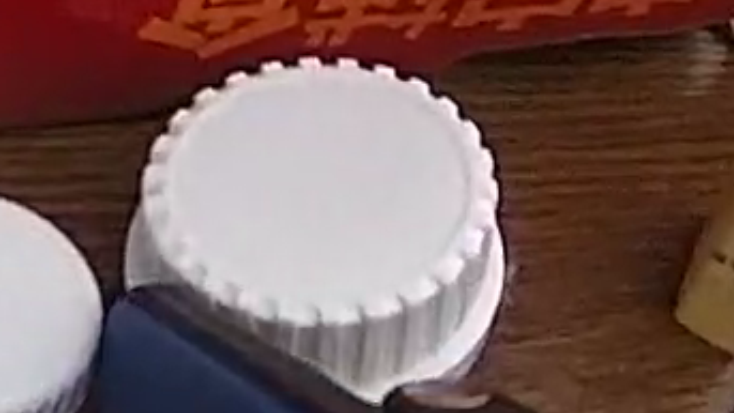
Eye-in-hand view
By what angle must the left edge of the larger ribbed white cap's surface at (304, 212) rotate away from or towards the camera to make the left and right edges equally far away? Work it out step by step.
Normal (right, down, forward): x=0.06, y=-0.65, z=-0.76
Result: Turn it away from the camera by 3°
